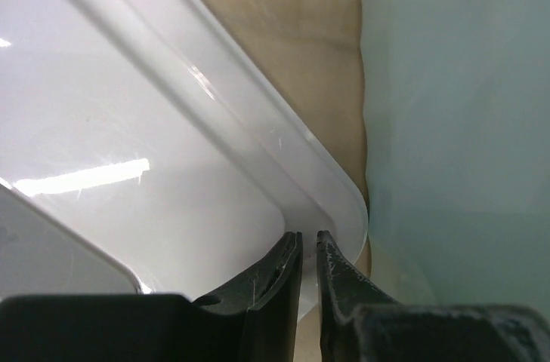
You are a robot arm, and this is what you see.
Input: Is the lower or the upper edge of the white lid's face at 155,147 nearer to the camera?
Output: upper
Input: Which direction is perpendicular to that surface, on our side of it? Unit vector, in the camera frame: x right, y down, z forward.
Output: (0.13, 0.28, -0.95)
